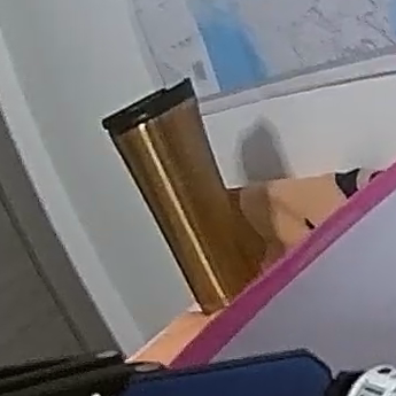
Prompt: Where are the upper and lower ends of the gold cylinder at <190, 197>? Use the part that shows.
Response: <145, 95> and <241, 296>

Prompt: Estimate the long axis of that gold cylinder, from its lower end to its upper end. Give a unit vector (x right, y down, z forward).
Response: (-0.45, -0.85, -0.28)

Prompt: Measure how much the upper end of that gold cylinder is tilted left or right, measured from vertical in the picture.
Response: left by 26 degrees

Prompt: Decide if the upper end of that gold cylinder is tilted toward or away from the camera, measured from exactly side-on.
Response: toward

